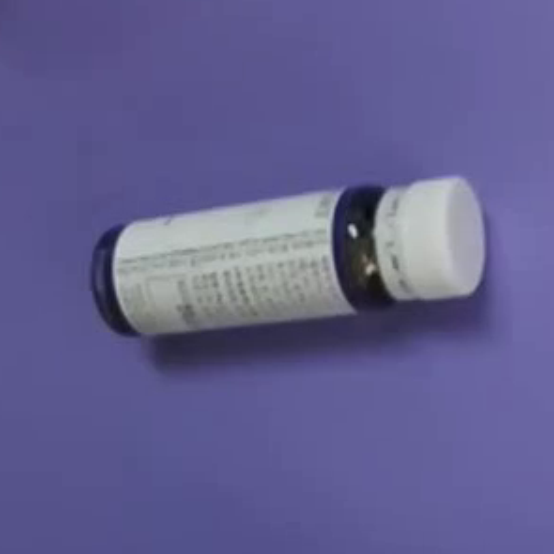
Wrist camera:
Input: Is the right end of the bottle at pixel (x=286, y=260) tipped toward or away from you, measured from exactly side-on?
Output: toward
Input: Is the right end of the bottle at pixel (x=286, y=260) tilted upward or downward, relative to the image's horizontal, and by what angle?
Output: up by 8°
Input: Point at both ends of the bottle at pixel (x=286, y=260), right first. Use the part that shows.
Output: (x=484, y=231) and (x=92, y=288)
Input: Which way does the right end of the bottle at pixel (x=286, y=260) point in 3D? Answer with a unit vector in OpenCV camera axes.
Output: x=0.89, y=-0.12, z=-0.43
